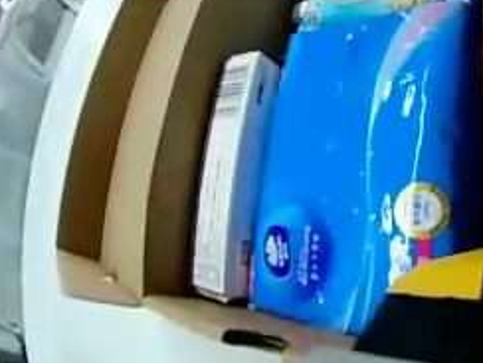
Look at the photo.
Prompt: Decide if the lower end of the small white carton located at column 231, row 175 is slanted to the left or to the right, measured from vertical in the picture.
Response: to the left

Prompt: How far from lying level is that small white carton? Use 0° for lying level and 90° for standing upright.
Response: 0 degrees

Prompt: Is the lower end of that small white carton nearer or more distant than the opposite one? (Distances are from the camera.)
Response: nearer

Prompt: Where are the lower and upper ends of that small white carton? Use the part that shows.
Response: column 218, row 300 and column 258, row 52

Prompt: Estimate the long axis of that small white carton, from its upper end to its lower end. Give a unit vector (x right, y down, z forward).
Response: (-0.19, 0.97, -0.17)

